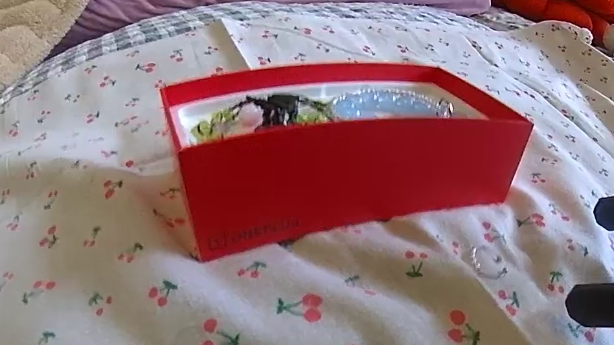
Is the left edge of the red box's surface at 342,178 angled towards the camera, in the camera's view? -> yes
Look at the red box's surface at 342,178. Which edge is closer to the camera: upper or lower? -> the upper edge
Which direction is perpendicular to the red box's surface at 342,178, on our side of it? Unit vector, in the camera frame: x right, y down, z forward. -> [0.36, 0.46, -0.81]
